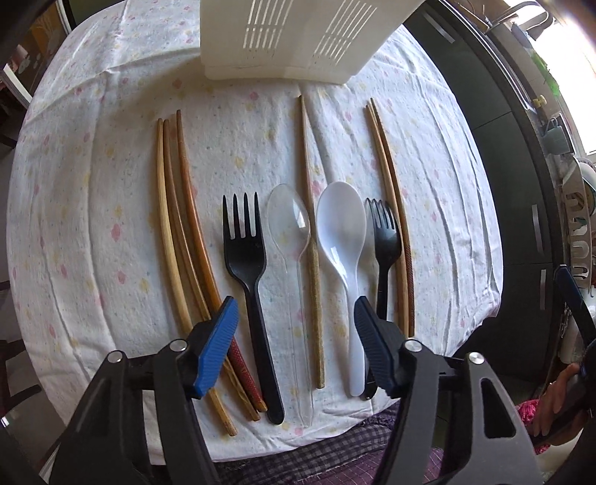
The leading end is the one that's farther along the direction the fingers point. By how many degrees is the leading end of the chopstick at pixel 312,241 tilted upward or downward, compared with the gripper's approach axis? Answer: 72° up.
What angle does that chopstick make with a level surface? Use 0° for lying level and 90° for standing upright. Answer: 1°.
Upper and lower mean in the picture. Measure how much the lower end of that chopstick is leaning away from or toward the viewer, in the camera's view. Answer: 5° toward.
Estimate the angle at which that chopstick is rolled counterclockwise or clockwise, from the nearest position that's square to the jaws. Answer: 4° CCW.
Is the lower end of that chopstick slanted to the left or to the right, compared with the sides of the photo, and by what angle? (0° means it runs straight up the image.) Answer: 4° right.
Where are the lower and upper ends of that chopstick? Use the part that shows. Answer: 319,388 and 301,95
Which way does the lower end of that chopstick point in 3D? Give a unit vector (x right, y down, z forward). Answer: [0.06, 1.00, -0.06]
